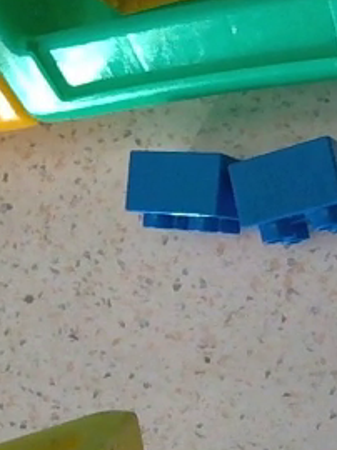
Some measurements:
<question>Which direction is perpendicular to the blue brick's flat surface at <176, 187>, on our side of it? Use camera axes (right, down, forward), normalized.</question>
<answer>(-0.49, -0.06, -0.87)</answer>
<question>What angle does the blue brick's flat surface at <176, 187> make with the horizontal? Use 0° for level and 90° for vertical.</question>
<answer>1 degree</answer>
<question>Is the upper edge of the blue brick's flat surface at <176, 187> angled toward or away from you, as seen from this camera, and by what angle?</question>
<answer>Away by 7 degrees</answer>
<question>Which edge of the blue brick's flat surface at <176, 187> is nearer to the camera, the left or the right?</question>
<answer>Right</answer>
